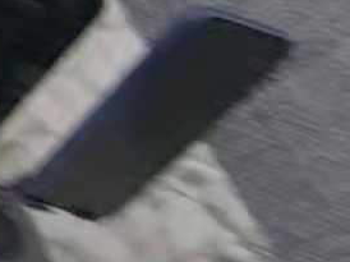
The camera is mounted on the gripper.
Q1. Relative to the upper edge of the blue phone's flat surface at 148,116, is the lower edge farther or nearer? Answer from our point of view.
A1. farther

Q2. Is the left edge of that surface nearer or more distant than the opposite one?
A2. nearer

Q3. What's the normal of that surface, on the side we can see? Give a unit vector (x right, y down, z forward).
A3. x=0.42, y=0.70, z=-0.58

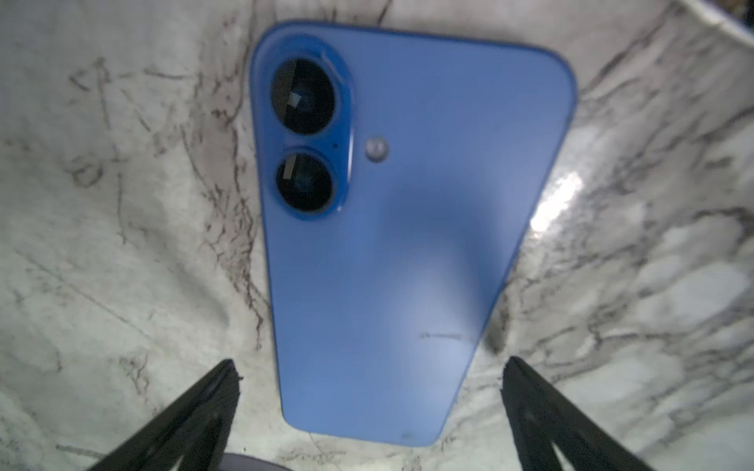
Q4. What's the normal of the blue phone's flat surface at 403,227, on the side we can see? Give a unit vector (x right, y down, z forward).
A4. x=-0.04, y=0.50, z=-0.86

